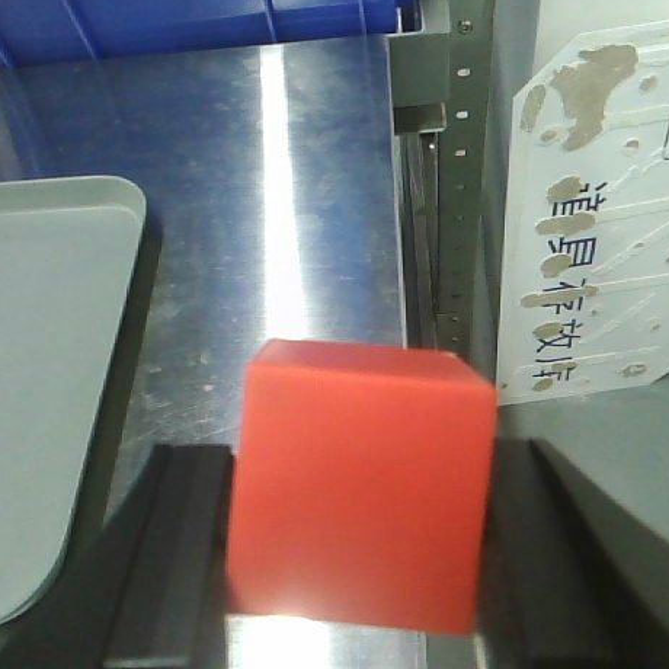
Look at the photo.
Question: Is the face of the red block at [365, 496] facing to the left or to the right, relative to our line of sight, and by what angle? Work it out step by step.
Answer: Normal (right, down, forward): x=-0.01, y=0.12, z=-0.99
Result: 2 degrees to the right

